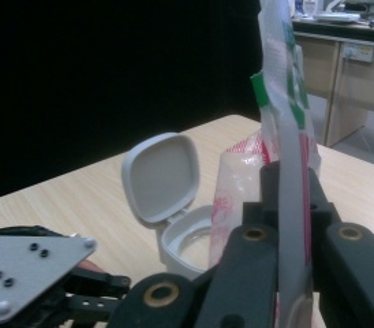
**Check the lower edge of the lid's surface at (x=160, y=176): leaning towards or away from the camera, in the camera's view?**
Away from the camera

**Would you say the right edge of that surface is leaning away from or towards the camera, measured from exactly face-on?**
Away from the camera

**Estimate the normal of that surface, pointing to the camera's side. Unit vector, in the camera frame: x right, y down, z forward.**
(0.70, 0.32, -0.64)

